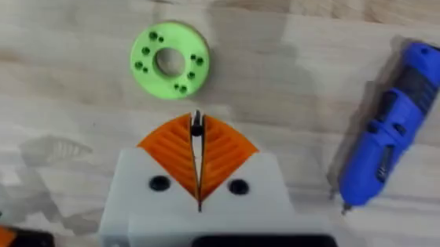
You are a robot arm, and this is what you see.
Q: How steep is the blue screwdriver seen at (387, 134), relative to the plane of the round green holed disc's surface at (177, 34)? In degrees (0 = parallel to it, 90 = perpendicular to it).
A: 3 deg
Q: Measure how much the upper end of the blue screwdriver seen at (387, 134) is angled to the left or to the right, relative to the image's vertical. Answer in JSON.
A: {"direction": "right", "degrees": 29}
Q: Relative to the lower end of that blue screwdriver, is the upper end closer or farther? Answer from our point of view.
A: closer
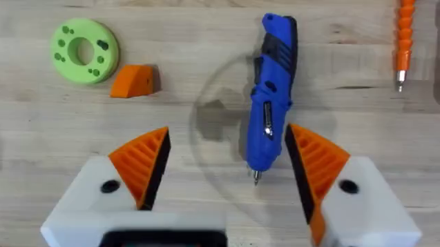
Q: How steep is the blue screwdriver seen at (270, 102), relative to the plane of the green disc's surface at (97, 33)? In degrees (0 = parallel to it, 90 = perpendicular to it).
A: 3 deg
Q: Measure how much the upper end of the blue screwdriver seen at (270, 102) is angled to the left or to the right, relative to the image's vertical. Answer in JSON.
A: {"direction": "right", "degrees": 10}
